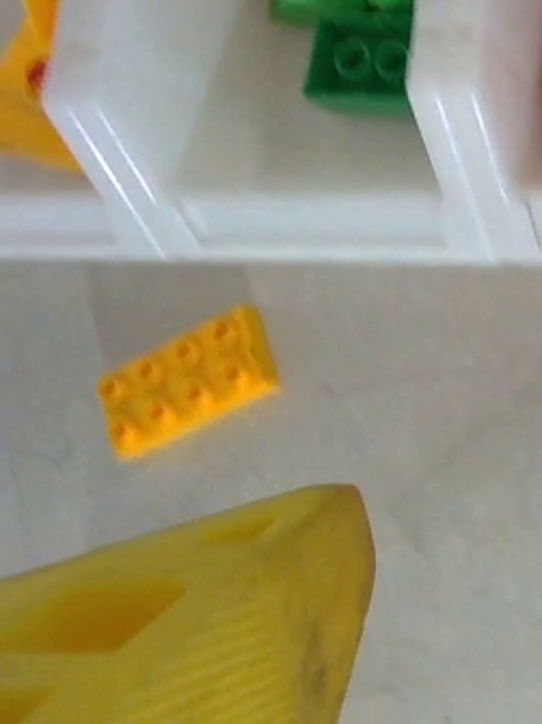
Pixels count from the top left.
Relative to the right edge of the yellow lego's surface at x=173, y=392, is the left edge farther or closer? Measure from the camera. Farther.
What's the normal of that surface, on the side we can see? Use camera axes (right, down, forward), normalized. (-0.59, -0.09, -0.80)
